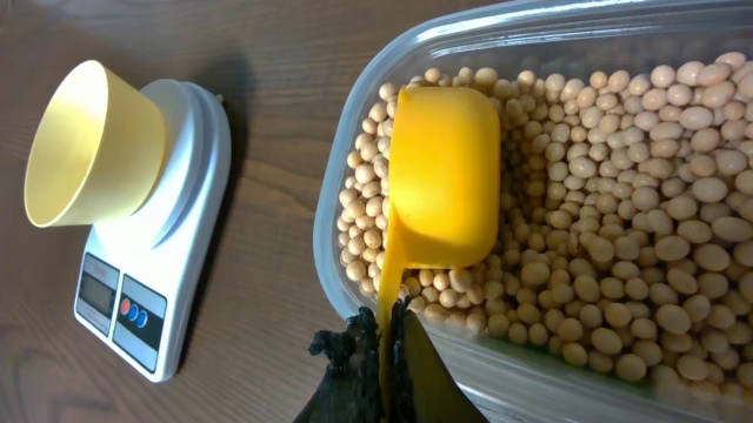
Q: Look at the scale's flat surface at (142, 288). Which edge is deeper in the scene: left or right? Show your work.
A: Normal (right, down, forward): [-0.52, -0.12, -0.85]
Result: The left edge
